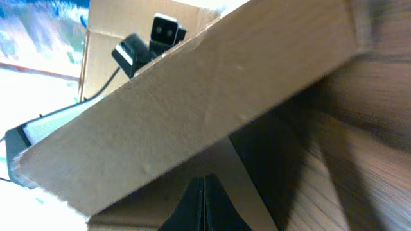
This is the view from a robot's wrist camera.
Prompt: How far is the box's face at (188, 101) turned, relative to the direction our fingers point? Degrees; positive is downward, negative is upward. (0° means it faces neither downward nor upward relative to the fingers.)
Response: 0

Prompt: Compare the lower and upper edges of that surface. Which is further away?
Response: Lower.

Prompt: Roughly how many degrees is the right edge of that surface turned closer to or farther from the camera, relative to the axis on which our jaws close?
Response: Farther by 10 degrees.

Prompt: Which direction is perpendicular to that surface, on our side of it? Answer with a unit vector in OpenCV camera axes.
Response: x=0.17, y=0.42, z=-0.89

